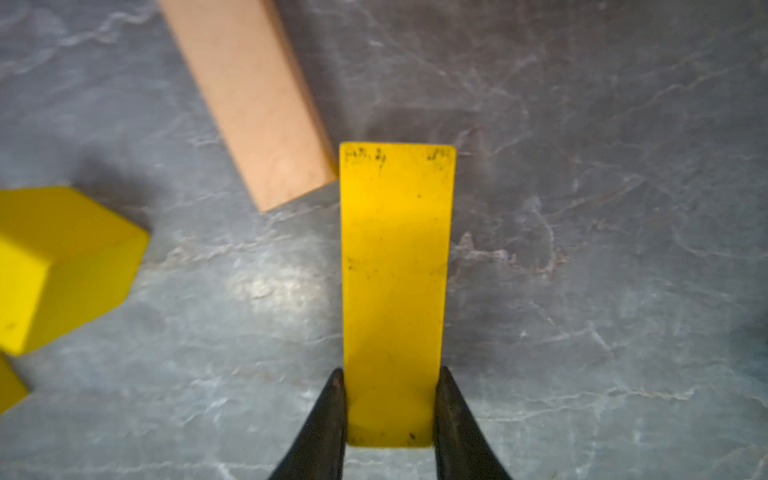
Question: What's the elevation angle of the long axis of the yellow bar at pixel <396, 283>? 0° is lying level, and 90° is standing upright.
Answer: 0 degrees

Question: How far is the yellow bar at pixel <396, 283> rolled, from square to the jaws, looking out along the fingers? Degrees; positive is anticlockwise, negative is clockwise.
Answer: -1

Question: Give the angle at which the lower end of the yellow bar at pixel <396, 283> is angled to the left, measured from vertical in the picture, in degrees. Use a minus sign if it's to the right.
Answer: 2

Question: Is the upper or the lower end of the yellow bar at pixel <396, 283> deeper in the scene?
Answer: the lower end

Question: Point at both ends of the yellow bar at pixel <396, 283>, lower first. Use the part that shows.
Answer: <390, 448> and <401, 143>

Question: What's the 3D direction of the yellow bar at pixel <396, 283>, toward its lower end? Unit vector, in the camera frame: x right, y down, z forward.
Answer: (-0.03, 0.97, 0.24)

